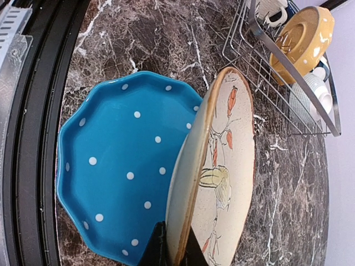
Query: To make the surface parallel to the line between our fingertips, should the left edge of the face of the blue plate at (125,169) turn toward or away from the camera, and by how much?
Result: Turn it 32° away from the camera
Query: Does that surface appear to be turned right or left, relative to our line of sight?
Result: Right
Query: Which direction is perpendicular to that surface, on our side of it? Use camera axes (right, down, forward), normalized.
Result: (0.54, -0.20, -0.82)
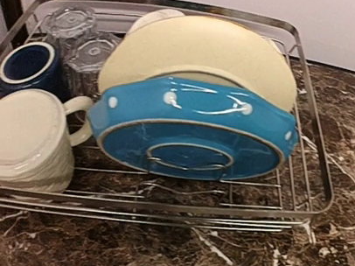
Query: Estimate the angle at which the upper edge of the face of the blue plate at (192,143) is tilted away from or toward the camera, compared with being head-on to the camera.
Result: 69° toward
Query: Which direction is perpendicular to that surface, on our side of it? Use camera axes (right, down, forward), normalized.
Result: (-0.12, 0.91, -0.39)
